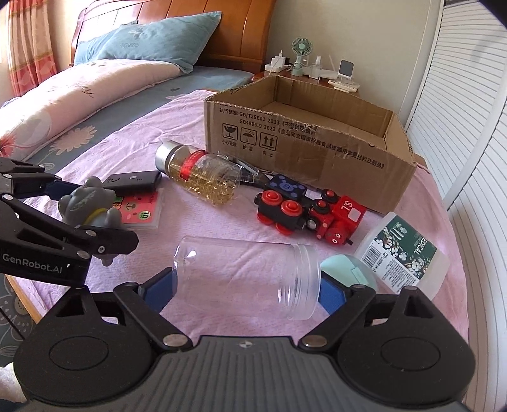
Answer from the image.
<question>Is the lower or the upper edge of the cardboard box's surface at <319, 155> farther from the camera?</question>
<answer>Lower.</answer>
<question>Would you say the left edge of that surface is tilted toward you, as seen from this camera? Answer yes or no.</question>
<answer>No.</answer>
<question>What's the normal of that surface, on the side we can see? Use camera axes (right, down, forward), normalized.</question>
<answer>x=-0.41, y=0.60, z=-0.69</answer>
